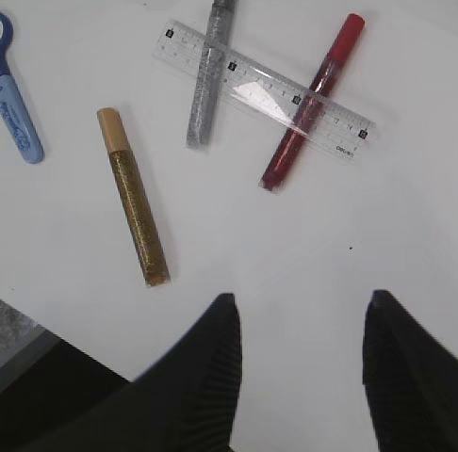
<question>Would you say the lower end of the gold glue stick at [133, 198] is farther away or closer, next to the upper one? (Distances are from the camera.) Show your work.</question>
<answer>Ends: lower [159, 284]; upper [106, 108]
Axis, upper to lower (right, down, forward): (0.29, 0.95, -0.09)
Result: closer</answer>
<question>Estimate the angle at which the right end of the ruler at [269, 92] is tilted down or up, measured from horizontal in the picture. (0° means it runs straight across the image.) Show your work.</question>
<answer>Ends: right [366, 147]; left [162, 30]
Result: down by 30°</answer>
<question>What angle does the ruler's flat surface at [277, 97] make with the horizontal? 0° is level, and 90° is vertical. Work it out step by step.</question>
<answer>Normal (right, down, forward): (-0.31, 0.07, -0.95)
Up: (-0.29, 0.02, -0.96)
Result: 3°</answer>
